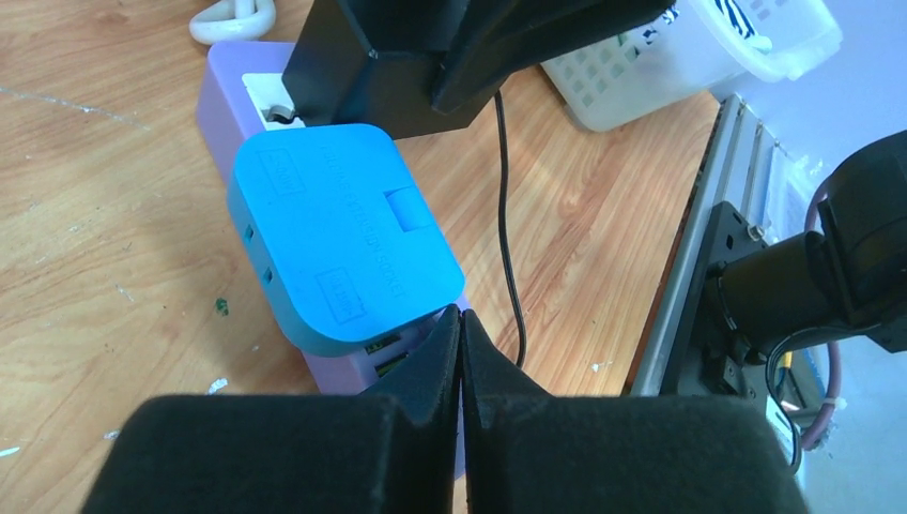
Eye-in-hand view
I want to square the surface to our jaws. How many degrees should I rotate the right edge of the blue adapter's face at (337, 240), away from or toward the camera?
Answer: turn it 29 deg toward the camera
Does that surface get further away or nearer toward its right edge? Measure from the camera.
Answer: further away
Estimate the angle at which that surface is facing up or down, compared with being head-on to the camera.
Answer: 28 deg up
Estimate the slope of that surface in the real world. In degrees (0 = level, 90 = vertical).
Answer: 2 deg
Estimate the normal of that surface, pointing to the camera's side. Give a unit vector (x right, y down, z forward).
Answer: (0.47, -0.43, -0.77)
